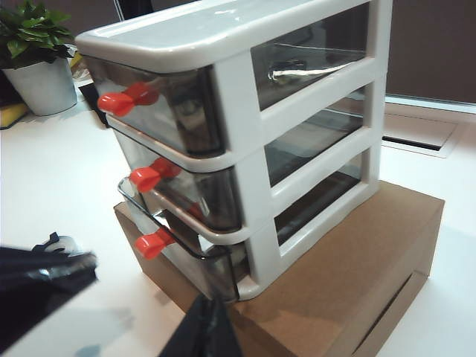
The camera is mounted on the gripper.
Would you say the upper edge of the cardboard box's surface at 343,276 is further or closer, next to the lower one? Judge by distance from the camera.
further
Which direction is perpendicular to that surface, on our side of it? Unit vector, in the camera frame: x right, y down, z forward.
x=-0.16, y=-0.81, z=-0.56
